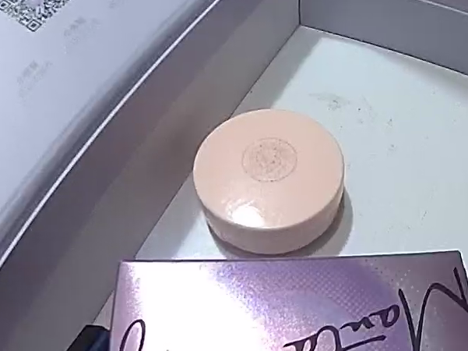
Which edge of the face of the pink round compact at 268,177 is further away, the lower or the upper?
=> upper
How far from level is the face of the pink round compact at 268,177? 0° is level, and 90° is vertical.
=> 2 degrees
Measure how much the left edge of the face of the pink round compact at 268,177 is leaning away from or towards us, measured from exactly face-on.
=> away by 2 degrees
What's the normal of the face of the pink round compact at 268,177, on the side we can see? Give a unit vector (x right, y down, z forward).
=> [-0.09, -0.55, -0.83]
